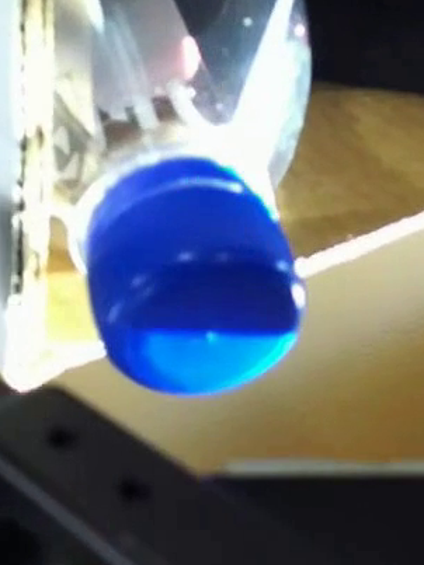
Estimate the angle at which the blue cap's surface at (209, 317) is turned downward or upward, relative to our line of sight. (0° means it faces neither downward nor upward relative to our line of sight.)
Downward by 35 degrees.
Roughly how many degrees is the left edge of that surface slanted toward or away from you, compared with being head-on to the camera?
Toward me by 15 degrees.
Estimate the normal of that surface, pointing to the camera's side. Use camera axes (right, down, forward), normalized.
[0.21, 0.53, -0.82]
